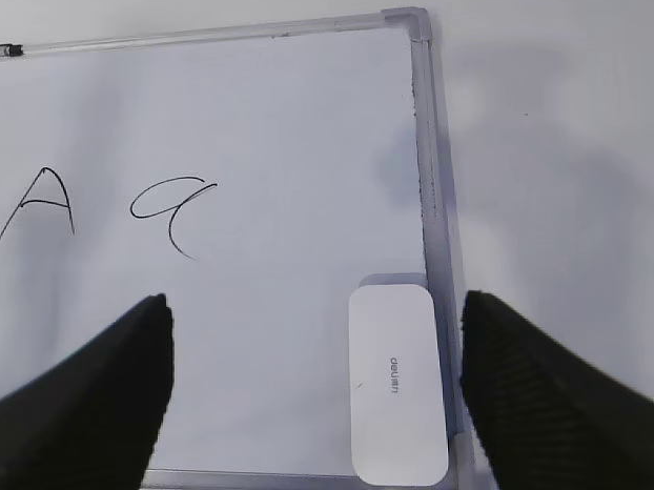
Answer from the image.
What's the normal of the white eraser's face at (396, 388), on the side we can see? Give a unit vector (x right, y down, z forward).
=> (-0.10, -0.45, -0.89)
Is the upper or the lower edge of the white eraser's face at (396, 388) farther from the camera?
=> upper
